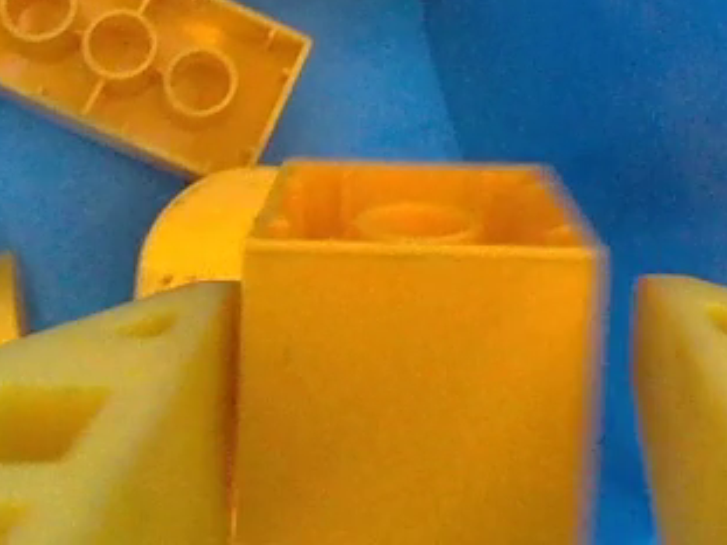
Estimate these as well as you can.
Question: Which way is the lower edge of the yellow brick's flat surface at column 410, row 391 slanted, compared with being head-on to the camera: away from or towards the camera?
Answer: Away

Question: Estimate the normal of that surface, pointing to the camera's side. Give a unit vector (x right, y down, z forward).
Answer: x=-0.03, y=0.37, z=-0.93

